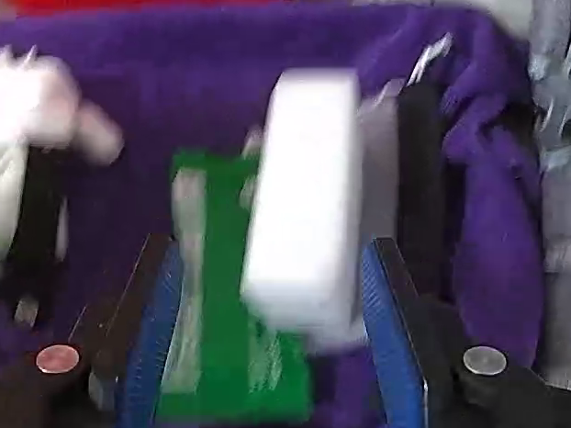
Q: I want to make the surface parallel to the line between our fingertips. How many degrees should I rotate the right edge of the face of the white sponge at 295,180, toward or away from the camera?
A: Turn it away from the camera by 14°
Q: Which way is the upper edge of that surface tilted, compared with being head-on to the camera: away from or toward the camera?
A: Away from the camera
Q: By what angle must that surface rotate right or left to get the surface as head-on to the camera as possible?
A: Turn it right by 14°
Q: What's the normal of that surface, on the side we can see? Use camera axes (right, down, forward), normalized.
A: (-0.22, -0.43, -0.88)
